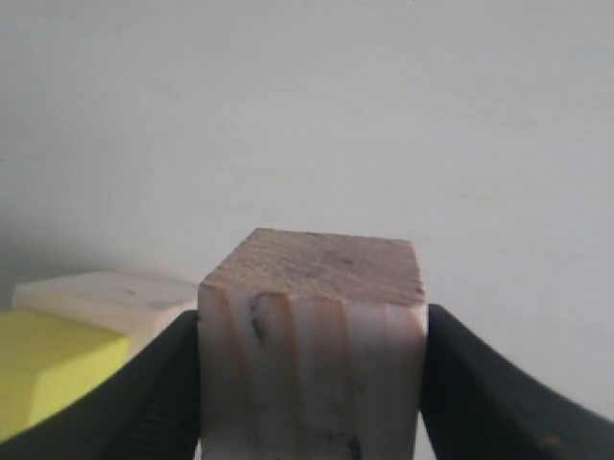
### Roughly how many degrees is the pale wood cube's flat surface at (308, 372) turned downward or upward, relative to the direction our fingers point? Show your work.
Normal (right, down, forward): [-0.15, 0.27, -0.95]
Fingers: [-0.01, -0.39, 0.92]
Result: 7° up

